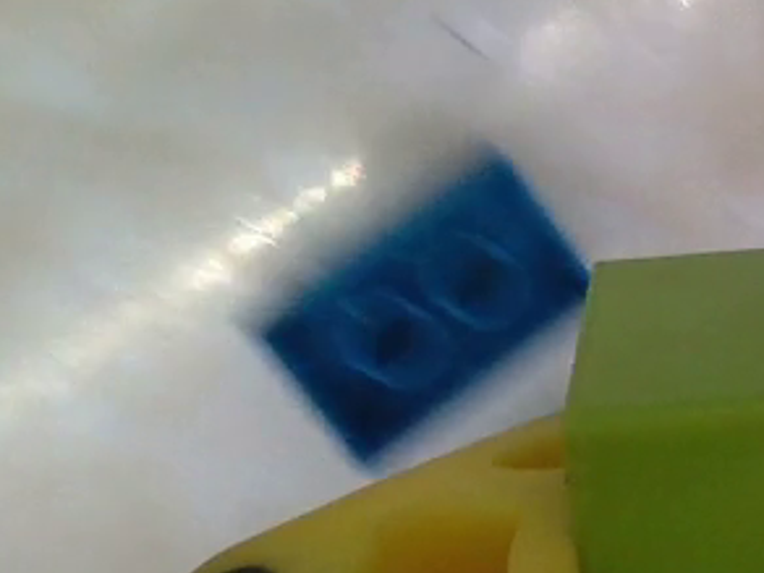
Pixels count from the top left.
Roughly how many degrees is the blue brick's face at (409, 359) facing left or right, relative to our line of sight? Left by 5°
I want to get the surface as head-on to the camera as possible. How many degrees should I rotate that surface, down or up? Turn it up by 13°
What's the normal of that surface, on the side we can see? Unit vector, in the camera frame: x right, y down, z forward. x=-0.10, y=0.16, z=-0.98
